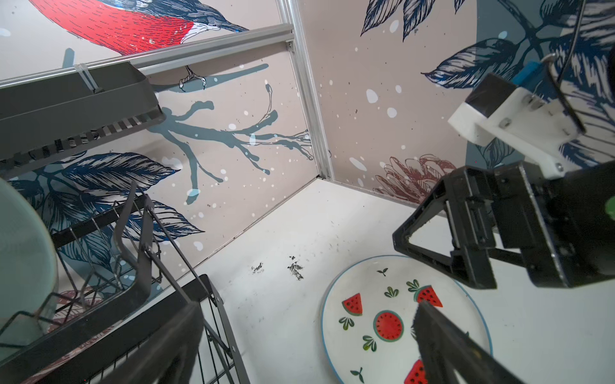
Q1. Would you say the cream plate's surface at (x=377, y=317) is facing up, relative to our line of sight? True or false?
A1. True

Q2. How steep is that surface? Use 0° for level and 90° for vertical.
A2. 2 degrees

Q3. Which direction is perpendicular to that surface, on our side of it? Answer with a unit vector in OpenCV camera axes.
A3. [-0.28, -0.82, -0.49]

